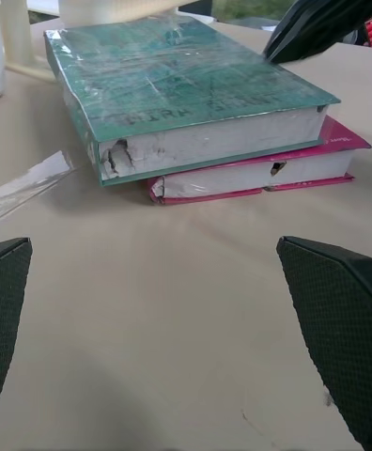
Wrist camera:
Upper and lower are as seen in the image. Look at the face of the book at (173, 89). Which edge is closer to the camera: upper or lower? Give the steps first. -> Normal (right, down, forward): (0.09, -0.75, -0.65)
Result: Lower.
